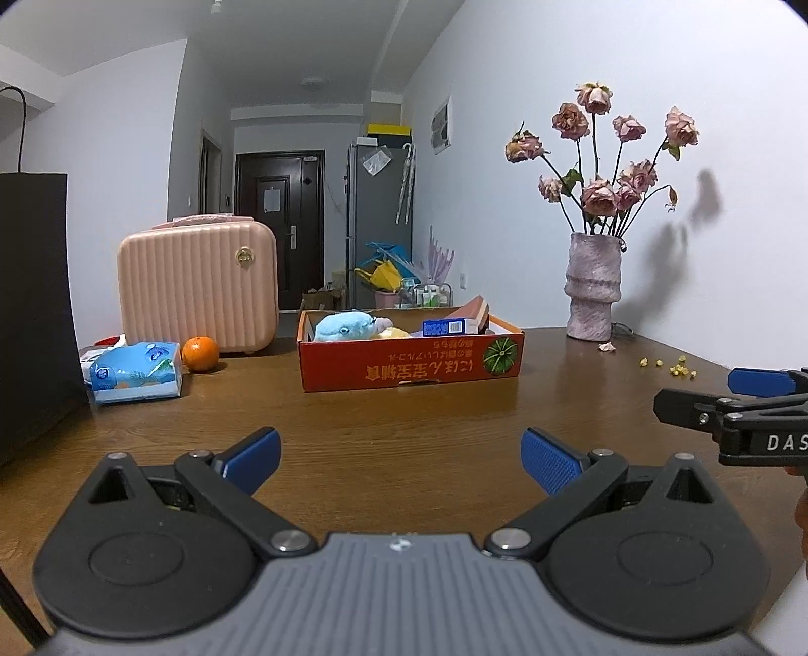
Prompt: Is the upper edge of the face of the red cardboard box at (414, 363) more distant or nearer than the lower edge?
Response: nearer

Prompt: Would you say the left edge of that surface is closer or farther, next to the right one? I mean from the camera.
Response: closer

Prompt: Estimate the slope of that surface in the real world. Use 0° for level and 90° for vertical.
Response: 87 degrees

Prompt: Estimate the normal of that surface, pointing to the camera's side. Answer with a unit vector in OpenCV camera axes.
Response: (0.23, 0.28, -0.93)

